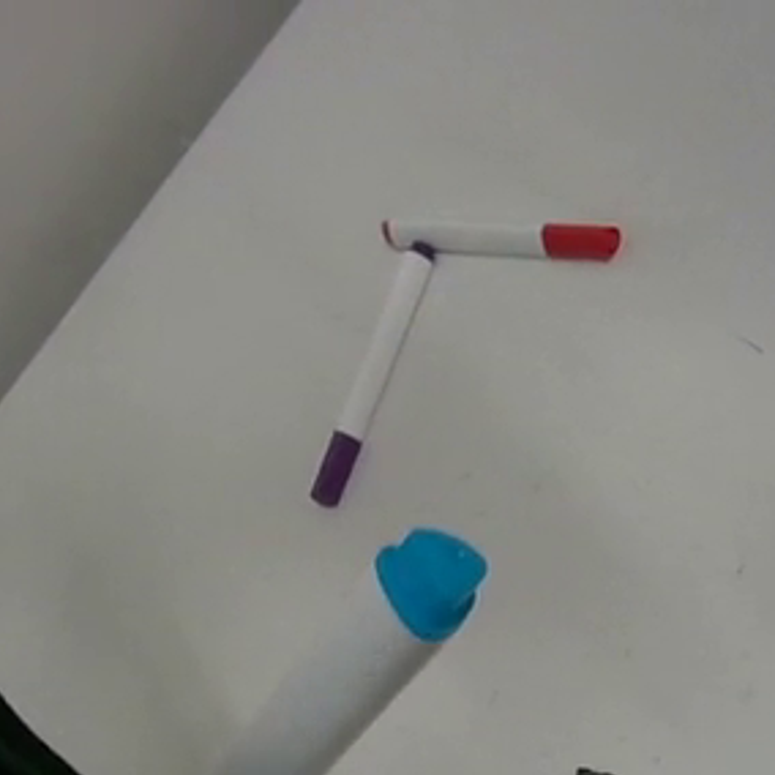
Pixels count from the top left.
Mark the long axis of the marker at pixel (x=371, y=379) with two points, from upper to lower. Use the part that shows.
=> (x=425, y=247) and (x=320, y=504)
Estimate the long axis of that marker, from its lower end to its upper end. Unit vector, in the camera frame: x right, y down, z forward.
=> [0.36, -0.88, 0.32]
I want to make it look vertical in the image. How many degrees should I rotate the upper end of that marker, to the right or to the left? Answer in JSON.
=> {"turn": "left", "degrees": 22}
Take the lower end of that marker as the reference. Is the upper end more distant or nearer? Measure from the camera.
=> More distant
